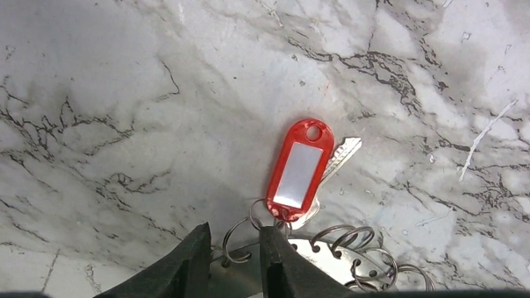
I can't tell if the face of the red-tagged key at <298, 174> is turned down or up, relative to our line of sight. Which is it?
down
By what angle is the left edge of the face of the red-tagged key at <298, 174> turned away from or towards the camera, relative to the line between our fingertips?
0°
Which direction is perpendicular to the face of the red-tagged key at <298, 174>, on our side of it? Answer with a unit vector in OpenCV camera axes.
(0.06, 0.21, -0.98)
